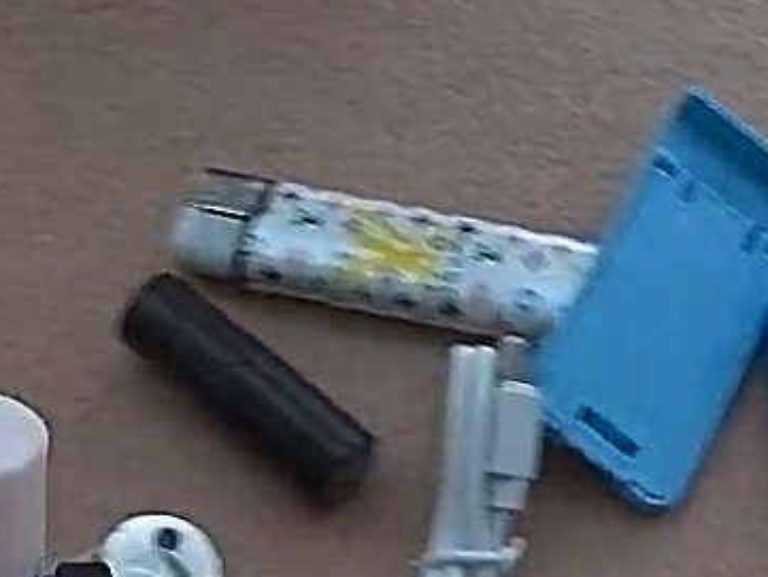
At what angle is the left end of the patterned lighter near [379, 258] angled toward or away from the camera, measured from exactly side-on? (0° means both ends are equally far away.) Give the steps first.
Ends: left [170, 217]; right [586, 300]
Axis, right to left (right, down, forward): (-0.98, -0.20, 0.10)
Result: Away from the camera by 6 degrees
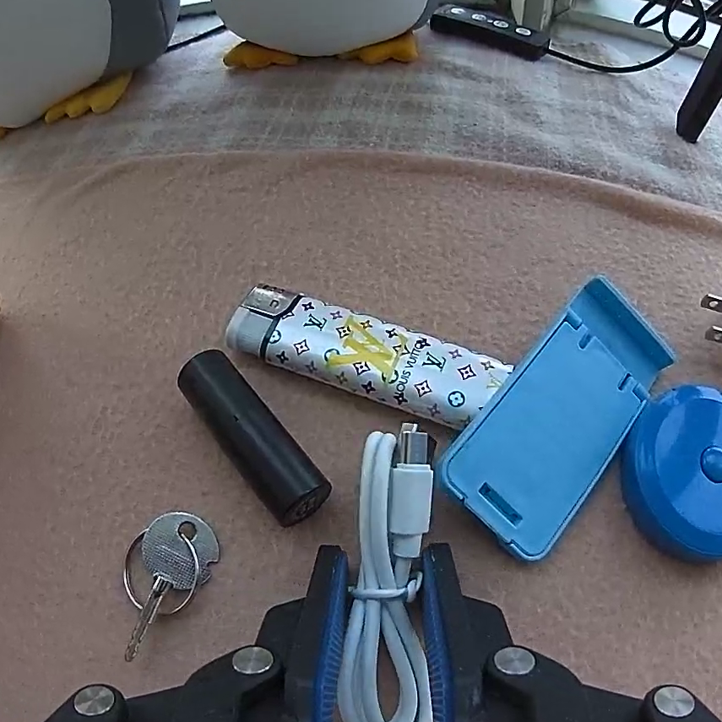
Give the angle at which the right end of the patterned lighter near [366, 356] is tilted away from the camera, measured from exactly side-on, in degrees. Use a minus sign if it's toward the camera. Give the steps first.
Ends: right [499, 405]; left [232, 310]
Axis, left to right (right, down, forward): (0.91, 0.33, -0.26)
Result: -16
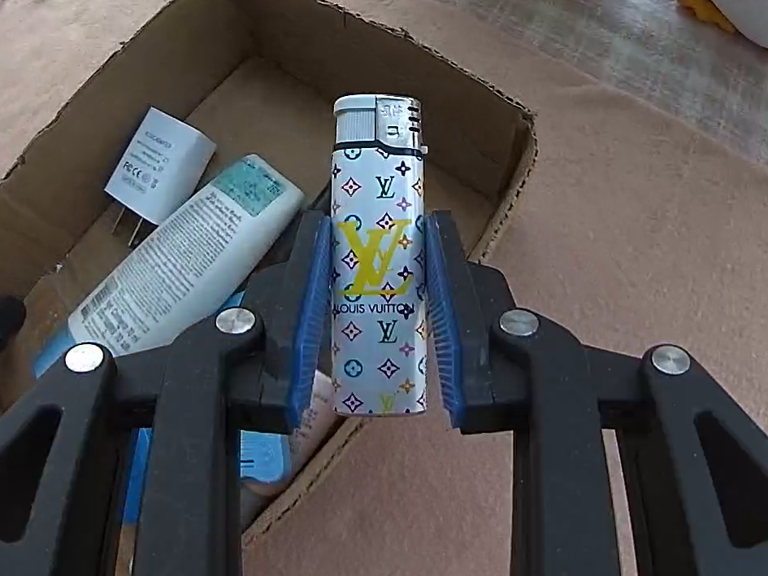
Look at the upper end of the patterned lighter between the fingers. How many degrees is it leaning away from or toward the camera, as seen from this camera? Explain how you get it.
Ends: upper [375, 95]; lower [380, 416]
Axis, lower to upper (right, down, forward): (-0.02, -1.00, -0.01)
Result: Away from the camera by 4 degrees
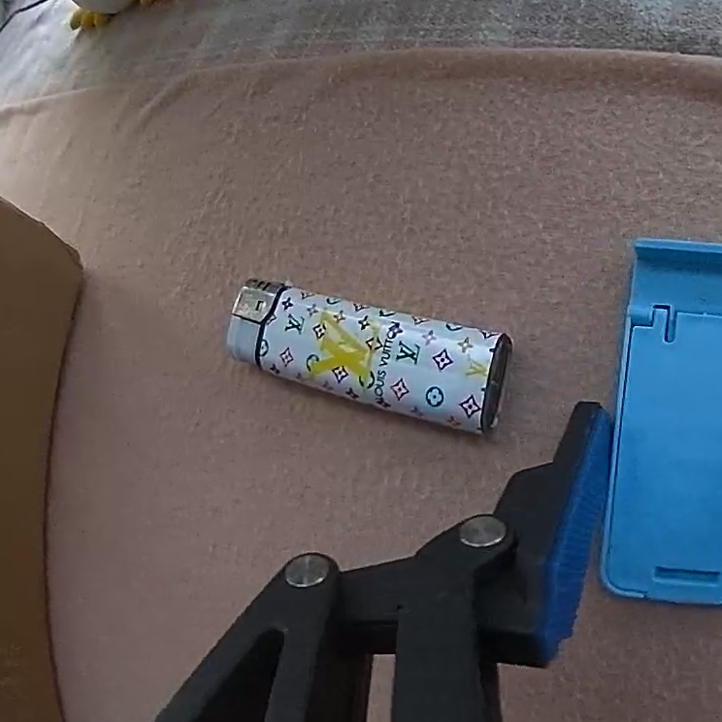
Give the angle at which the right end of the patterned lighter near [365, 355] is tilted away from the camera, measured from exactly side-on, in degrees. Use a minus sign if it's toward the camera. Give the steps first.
Ends: right [501, 394]; left [232, 309]
Axis, left to right (right, down, forward): (0.80, 0.23, -0.55)
Result: -35
